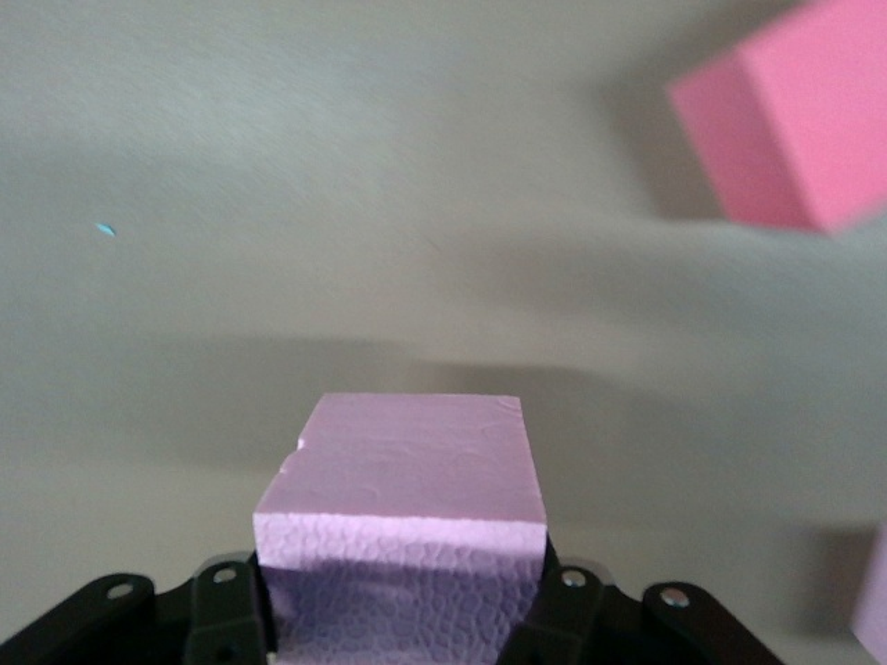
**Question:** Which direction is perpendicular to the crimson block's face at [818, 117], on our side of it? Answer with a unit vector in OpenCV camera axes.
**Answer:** (-0.11, 0.28, -0.95)

